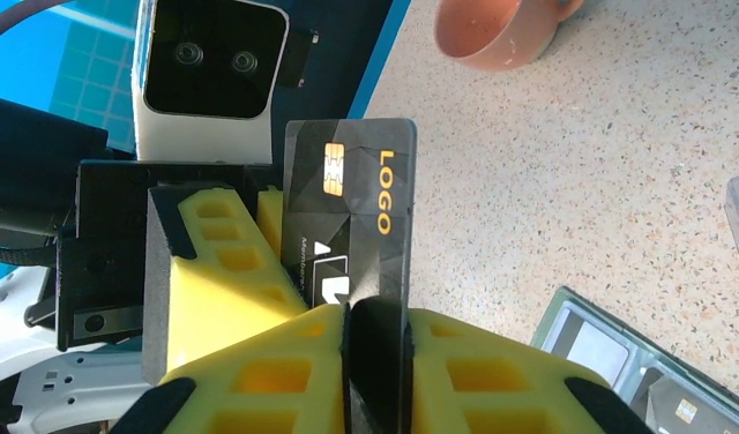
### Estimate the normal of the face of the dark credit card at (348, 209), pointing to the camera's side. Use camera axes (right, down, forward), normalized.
x=-0.80, y=0.04, z=-0.60

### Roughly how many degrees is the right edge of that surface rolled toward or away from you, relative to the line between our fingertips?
Toward by 52 deg

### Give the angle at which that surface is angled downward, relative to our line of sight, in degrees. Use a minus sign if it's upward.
3

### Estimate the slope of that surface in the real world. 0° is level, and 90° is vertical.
14 deg

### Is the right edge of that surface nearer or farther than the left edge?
Nearer

